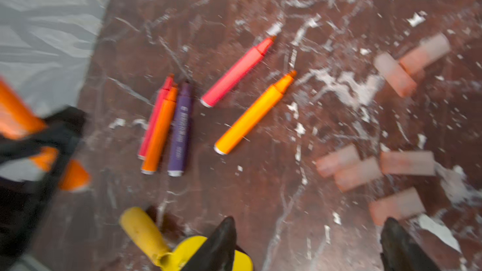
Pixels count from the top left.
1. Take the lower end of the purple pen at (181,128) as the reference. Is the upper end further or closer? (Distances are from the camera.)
Further.
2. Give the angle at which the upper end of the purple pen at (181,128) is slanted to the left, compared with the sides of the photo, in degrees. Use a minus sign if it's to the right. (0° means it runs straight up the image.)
-7
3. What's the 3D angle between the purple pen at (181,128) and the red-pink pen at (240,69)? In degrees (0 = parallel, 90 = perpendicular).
62°.
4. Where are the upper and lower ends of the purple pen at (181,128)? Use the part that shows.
(186,82) and (175,176)
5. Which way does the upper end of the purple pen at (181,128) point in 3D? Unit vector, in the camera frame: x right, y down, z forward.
[0.02, -0.98, 0.19]
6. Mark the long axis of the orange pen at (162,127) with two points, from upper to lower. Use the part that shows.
(175,84) and (148,174)
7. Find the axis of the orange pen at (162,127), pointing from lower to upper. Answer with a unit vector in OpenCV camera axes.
[0.22, -0.97, -0.02]
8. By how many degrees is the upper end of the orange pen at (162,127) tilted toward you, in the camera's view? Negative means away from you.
3
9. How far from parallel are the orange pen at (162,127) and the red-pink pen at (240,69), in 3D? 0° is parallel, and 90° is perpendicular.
45°.
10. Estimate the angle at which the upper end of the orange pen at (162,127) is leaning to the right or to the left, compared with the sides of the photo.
17° to the right.
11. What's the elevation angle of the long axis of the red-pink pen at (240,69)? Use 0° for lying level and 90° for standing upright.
1°.
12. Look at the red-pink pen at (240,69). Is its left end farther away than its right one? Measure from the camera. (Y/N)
Y
